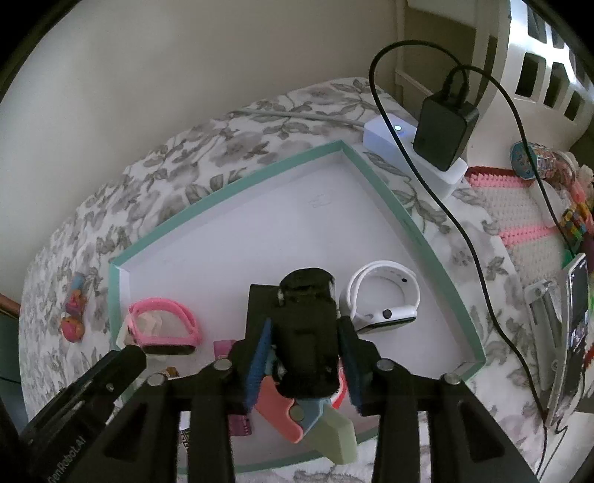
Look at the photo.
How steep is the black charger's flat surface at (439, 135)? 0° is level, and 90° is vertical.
88°.
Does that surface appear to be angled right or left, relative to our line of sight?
Left.
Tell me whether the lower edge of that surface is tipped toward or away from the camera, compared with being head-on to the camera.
Away.
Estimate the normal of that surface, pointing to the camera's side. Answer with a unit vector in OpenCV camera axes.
(-0.73, 0.67, -0.16)
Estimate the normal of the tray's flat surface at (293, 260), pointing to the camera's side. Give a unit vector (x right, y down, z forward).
(-0.18, -0.44, -0.88)
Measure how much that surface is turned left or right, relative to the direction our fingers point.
12° left.
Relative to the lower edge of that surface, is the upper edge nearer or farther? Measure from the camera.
Farther.
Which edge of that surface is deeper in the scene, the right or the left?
Left.
